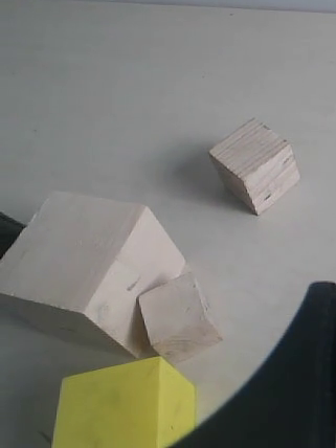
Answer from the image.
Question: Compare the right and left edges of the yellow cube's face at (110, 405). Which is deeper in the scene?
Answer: left

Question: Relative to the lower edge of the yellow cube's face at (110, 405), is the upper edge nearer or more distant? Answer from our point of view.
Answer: more distant

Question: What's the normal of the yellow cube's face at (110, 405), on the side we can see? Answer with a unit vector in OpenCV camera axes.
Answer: [-0.37, -0.56, -0.74]

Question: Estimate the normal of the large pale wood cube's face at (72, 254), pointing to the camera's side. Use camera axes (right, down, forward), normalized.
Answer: [-0.35, -0.55, -0.76]

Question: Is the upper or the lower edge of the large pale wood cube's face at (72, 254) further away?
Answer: upper

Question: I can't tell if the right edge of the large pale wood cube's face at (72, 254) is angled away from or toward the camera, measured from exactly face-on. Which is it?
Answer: toward

